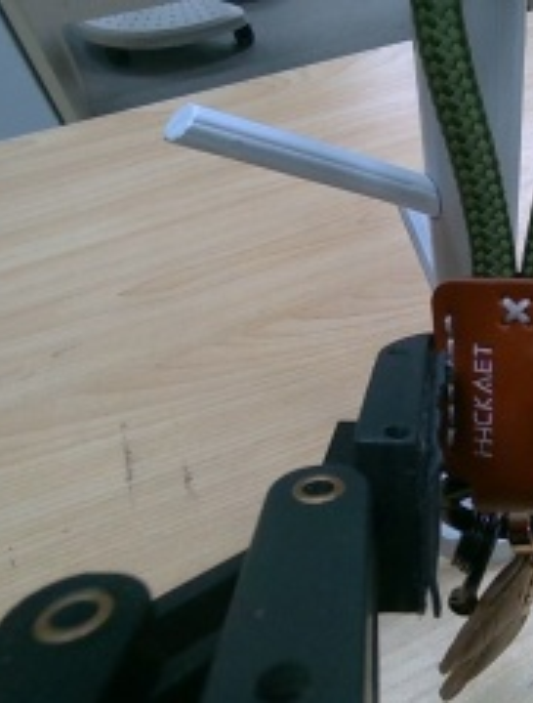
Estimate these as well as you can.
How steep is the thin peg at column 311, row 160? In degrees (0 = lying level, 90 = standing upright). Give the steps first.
Ends: right column 442, row 197; left column 166, row 119
Axis, left to right (right, down, forward): [0.90, 0.05, 0.44]
Up: [-0.23, -0.65, -0.73]
Result: 34°
